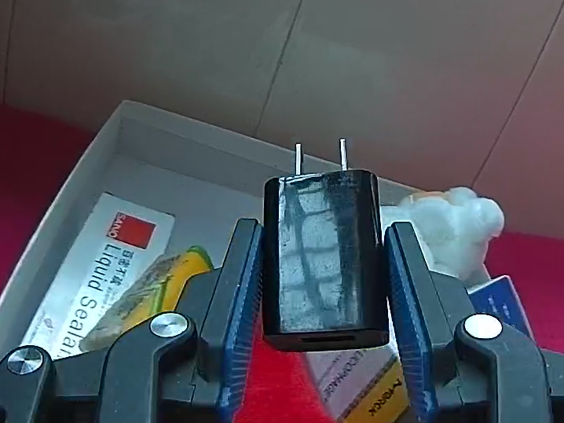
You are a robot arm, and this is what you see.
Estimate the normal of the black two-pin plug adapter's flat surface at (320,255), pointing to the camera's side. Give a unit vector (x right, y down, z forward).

x=-0.22, y=-0.42, z=-0.88

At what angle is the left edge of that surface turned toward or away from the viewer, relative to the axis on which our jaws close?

Away by 10 degrees

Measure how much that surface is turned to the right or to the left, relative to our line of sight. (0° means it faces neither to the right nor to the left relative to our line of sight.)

Left by 10 degrees

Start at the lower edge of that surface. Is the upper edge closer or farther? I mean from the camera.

Farther

